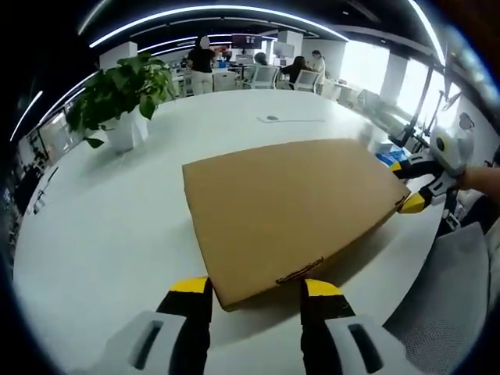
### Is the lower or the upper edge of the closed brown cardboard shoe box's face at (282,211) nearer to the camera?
lower

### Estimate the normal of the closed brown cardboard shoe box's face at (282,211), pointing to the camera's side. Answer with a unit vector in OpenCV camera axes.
x=0.04, y=-0.70, z=-0.71

